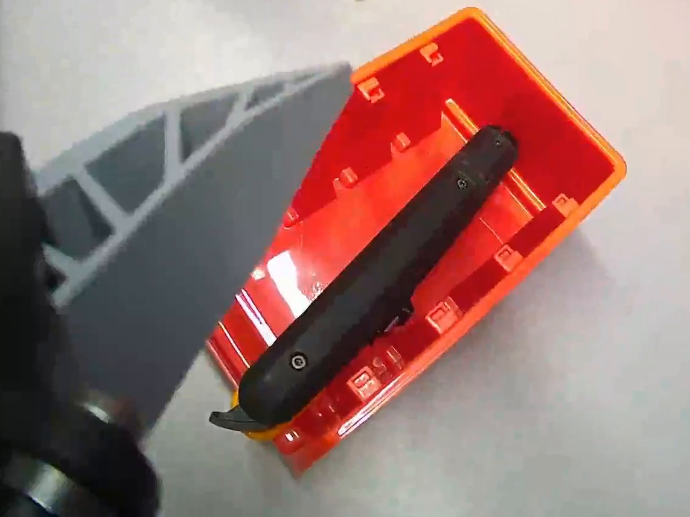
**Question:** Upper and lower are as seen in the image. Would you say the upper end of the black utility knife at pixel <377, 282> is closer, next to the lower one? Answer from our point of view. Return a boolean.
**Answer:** false

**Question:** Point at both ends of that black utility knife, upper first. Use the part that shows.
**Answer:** <507, 131> and <229, 440>

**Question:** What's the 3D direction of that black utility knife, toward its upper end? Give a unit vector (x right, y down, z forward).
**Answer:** (0.63, -0.62, 0.46)

